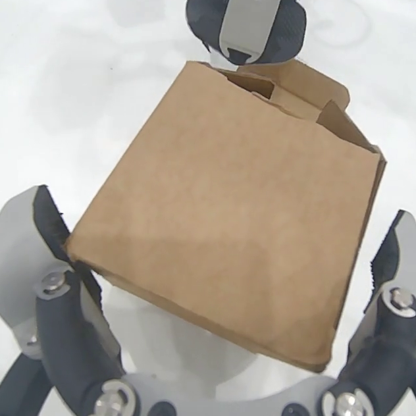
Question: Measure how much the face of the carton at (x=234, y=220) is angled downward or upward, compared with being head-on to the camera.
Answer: up by 19°

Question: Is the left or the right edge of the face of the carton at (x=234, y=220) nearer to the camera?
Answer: left

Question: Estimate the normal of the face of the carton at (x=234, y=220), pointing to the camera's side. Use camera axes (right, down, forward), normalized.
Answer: x=0.11, y=-0.36, z=-0.93

